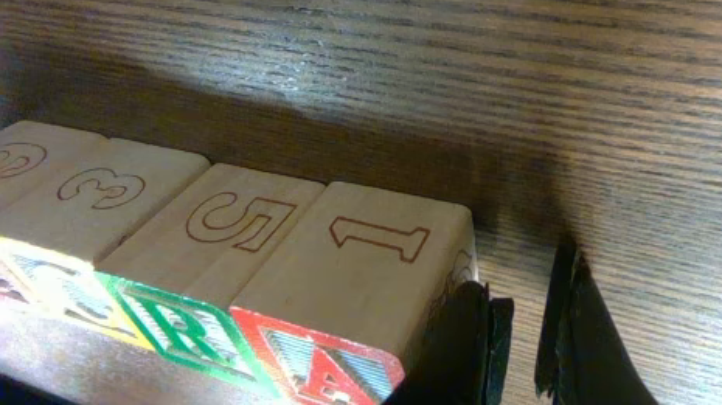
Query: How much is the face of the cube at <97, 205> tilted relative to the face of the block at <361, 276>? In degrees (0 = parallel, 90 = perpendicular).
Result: 1°
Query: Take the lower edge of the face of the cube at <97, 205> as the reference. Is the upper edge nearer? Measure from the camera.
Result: nope
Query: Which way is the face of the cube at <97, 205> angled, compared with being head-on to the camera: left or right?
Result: left
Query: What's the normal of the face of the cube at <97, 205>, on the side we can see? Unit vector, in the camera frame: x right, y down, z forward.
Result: [-0.20, -0.69, -0.69]
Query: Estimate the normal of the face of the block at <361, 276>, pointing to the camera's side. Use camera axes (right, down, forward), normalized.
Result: [-0.21, -0.68, -0.71]
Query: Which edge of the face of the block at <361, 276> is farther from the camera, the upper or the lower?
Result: upper
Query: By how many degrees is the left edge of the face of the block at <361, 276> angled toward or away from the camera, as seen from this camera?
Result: 15° away
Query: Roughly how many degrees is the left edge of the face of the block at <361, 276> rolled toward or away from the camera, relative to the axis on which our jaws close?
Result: 2° away
